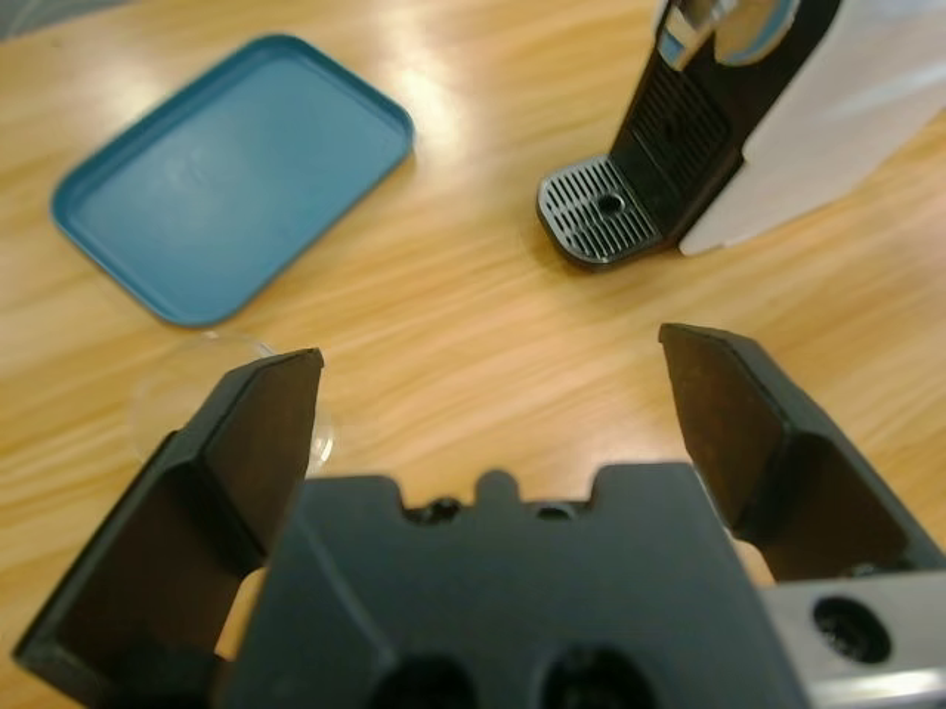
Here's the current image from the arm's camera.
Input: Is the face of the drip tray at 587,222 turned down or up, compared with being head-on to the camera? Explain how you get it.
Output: Normal (right, down, forward): [0.06, -0.33, -0.94]
Result: up
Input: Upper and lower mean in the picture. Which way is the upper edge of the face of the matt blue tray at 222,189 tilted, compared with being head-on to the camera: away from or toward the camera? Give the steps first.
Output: Normal (right, down, forward): [0.08, -0.33, -0.94]
Result: away from the camera
